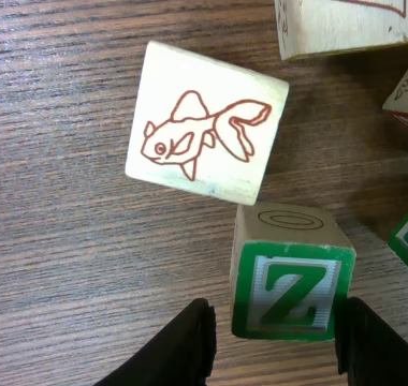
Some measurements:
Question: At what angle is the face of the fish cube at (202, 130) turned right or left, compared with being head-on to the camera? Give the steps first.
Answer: Normal (right, down, forward): x=-0.08, y=0.32, z=-0.94
Result: 5 degrees left

